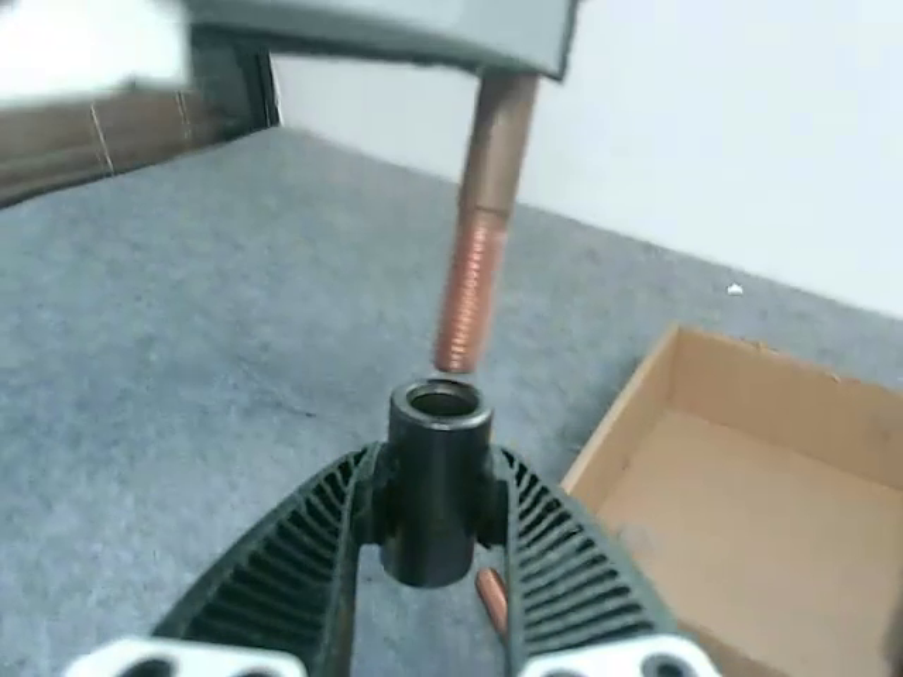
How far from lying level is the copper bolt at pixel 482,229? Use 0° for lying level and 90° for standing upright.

61°

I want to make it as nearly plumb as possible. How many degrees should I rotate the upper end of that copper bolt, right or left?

turn it left by 12°

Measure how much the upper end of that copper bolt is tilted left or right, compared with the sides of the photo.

right by 11°

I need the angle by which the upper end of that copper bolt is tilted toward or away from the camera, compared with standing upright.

away by 27°

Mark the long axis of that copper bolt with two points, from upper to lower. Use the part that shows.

513,71 and 455,373

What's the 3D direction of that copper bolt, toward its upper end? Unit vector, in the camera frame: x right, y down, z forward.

[0.18, -0.97, -0.14]

